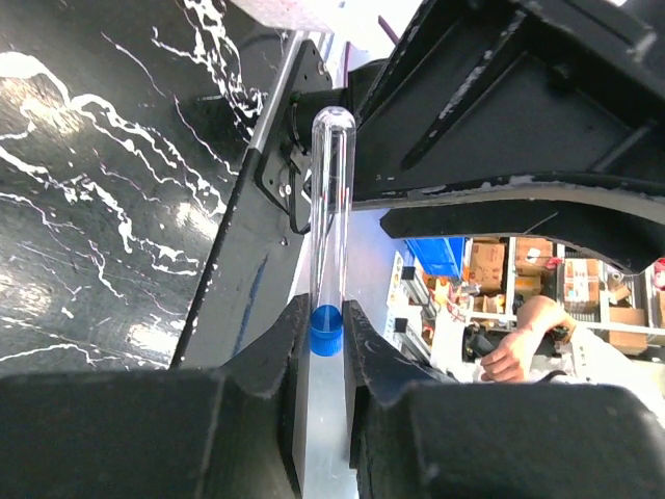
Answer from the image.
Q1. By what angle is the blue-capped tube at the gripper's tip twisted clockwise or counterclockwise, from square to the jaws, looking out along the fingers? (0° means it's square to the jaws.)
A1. Clockwise by 3 deg

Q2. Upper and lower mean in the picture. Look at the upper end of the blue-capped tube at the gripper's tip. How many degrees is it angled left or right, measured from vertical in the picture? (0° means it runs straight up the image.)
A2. Right by 3 deg

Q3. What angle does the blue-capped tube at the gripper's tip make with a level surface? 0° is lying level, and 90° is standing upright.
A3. 9 deg

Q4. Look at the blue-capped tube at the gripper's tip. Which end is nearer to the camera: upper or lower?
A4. The upper end

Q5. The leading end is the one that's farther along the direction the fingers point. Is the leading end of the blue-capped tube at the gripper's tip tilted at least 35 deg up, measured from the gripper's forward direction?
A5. Yes

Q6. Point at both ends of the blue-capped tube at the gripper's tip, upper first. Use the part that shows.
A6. x=337, y=107 and x=324, y=356

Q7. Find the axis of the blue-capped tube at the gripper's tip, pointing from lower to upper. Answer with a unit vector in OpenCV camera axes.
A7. (0.05, -0.96, -0.29)

